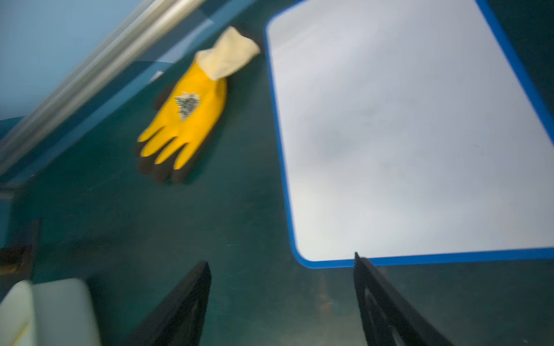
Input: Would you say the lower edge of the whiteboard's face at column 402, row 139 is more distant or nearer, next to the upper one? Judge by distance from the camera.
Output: Nearer
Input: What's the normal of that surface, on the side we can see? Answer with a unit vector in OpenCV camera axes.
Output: (-0.40, -0.20, -0.90)
